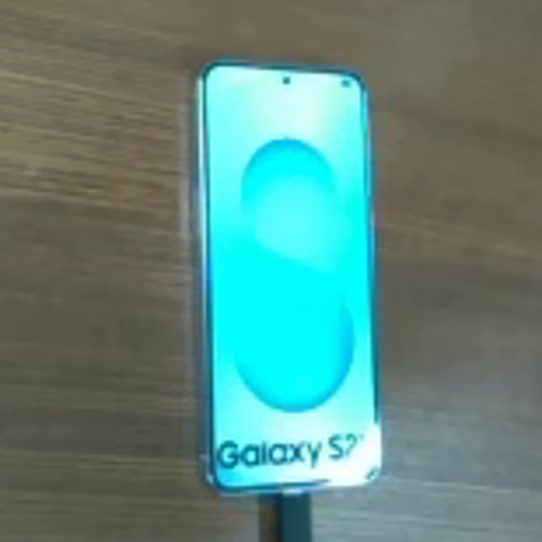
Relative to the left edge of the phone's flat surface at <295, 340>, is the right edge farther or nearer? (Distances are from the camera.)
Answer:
Farther
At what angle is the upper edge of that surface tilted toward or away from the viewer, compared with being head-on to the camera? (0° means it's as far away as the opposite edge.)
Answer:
0 deg
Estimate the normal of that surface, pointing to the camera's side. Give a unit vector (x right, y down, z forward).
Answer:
x=0.54, y=-0.05, z=-0.84
